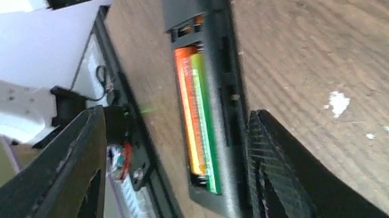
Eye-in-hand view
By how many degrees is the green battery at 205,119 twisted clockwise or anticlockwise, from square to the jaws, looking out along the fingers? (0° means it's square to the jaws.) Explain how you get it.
Ends: upper 196,52; lower 216,193
Axis, lower to upper (right, down, forward): [-0.13, -0.99, 0.02]
Fingers: [-0.01, -0.66, 0.75]
Result: anticlockwise by 10°
